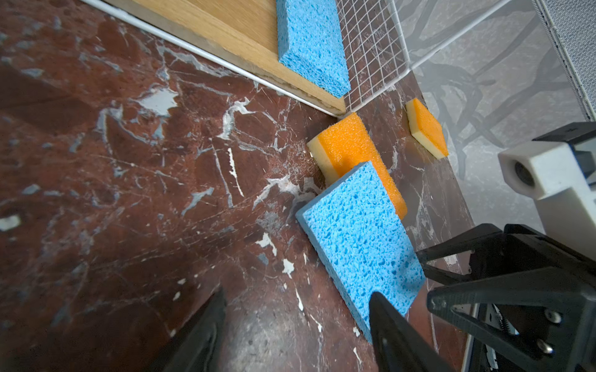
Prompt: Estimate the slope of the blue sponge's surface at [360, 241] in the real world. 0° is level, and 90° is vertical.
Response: 19 deg

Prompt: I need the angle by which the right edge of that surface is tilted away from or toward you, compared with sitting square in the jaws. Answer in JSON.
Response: {"direction": "away", "degrees": 24}

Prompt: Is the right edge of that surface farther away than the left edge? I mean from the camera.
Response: yes

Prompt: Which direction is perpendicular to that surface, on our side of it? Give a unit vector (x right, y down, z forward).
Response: [0.42, -0.08, -0.90]

